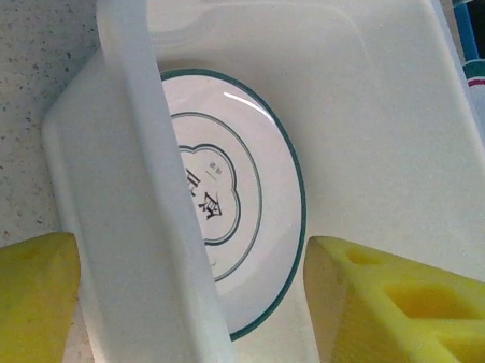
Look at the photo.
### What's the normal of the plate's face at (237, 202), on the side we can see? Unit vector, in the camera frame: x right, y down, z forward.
[0.63, -0.07, -0.77]

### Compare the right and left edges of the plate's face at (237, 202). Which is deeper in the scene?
the right edge

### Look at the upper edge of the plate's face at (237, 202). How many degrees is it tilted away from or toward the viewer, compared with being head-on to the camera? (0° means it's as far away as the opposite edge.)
away from the viewer by 2°

